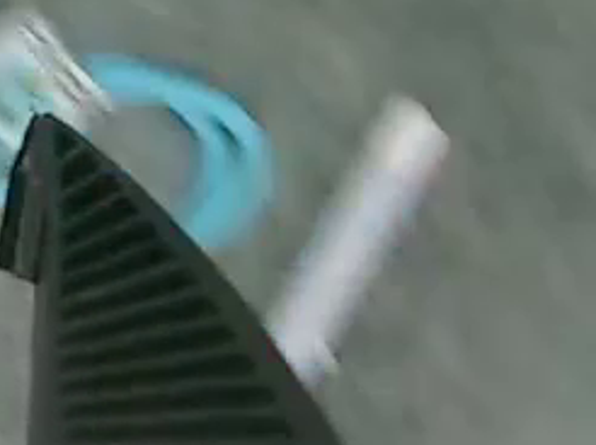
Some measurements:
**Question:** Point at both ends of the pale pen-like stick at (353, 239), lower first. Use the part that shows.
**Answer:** (279, 370) and (427, 107)

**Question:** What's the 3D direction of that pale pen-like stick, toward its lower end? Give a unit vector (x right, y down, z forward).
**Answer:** (-0.48, 0.87, 0.07)

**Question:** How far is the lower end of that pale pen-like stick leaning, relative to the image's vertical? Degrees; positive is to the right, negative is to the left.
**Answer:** -29

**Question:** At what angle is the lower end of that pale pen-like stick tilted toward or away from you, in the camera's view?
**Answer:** 4° away from me

